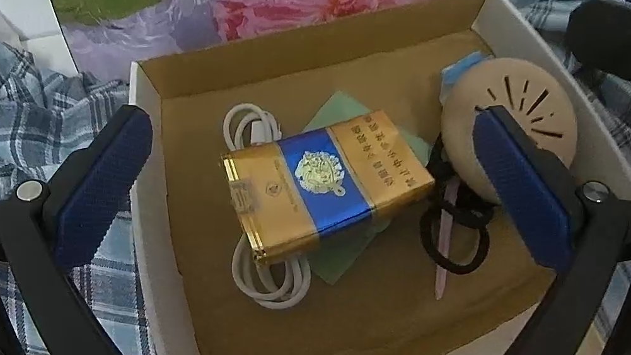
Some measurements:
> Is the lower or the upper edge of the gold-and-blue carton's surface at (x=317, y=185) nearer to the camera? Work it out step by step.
Normal (right, down, forward): x=0.06, y=-0.45, z=-0.89
Result: Lower.
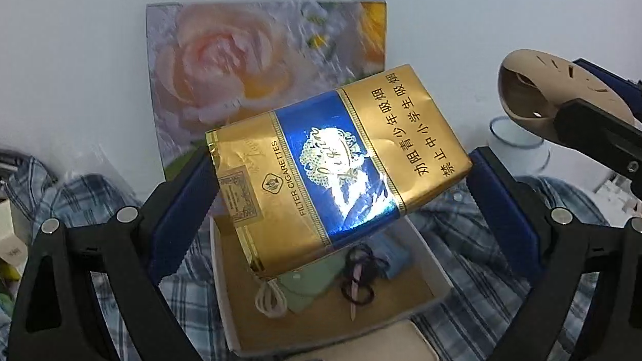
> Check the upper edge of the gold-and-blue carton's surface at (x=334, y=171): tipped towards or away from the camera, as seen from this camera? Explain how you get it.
Normal (right, down, forward): x=0.03, y=-0.20, z=-0.98
Result: Away.
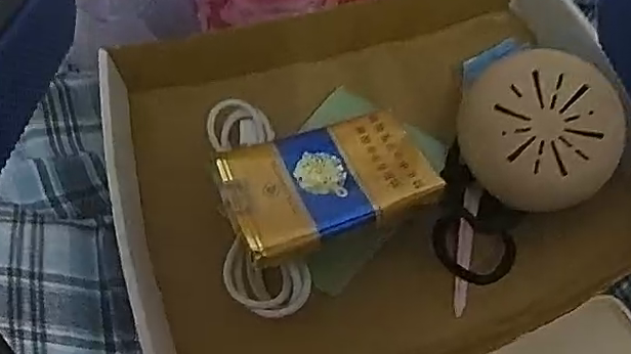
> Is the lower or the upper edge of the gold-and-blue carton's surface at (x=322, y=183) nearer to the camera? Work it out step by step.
Normal (right, down, forward): x=0.07, y=-0.51, z=-0.86
Result: Lower.
